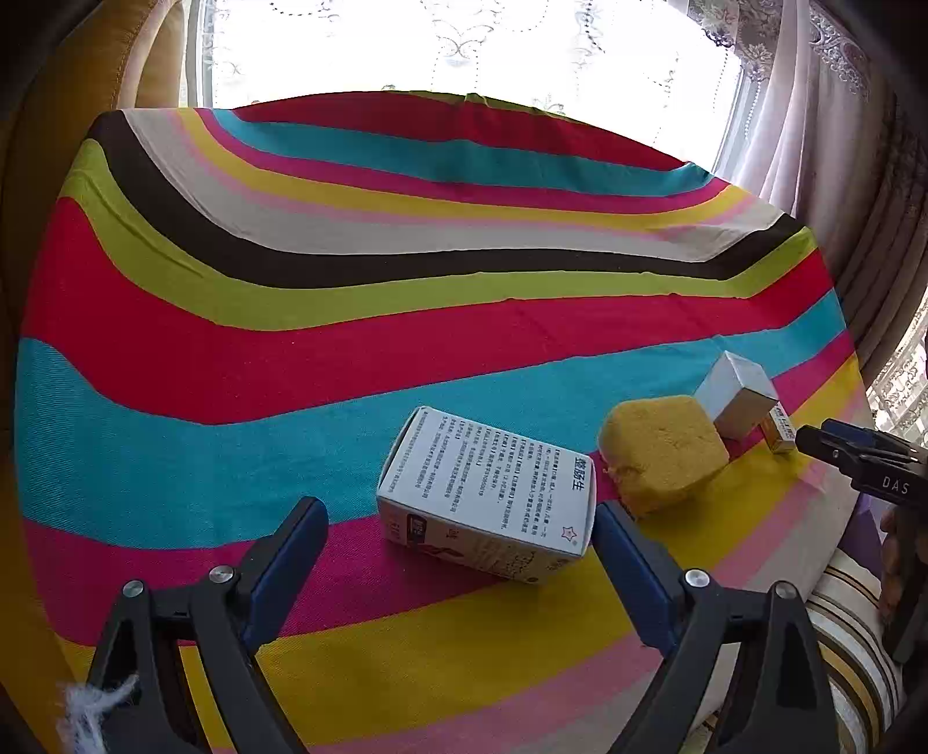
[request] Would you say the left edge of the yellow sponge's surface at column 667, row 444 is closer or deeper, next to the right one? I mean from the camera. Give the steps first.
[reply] Normal (right, down, forward): [0.14, -0.64, -0.76]
Result: Closer.
